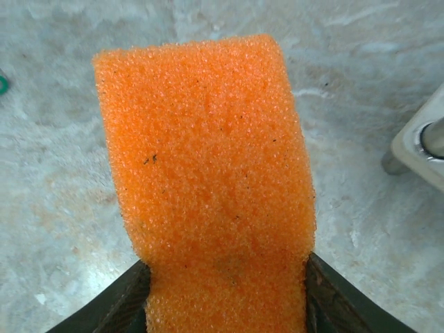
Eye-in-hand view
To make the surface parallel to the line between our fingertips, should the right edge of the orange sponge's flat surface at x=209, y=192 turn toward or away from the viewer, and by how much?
0°

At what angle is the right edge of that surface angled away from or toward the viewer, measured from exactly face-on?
4° toward

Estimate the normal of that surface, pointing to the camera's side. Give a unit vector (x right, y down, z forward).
[-0.03, -0.17, -0.98]

